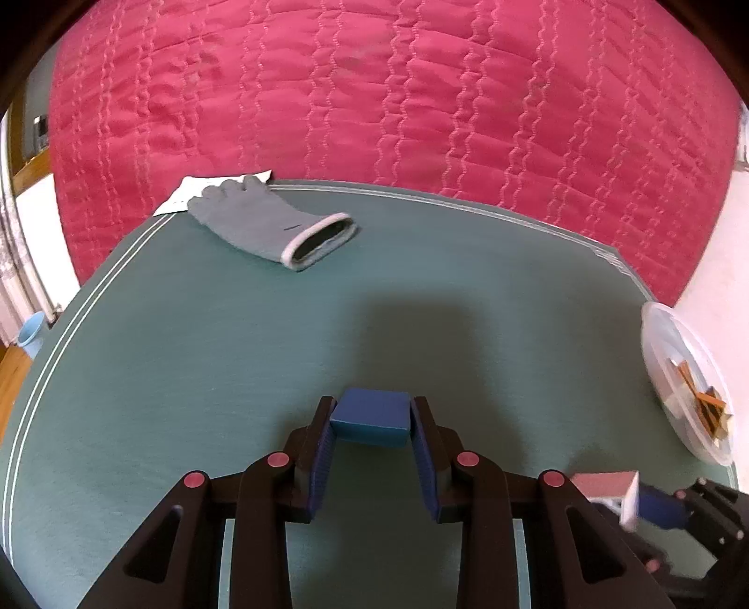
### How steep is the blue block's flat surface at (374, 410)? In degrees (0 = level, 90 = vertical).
30°

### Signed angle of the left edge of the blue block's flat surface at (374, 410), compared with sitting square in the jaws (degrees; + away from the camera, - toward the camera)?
-3

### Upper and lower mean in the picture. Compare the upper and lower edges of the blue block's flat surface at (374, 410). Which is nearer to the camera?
lower

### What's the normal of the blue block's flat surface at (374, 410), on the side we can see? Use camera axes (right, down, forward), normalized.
x=0.05, y=-0.97, z=-0.22

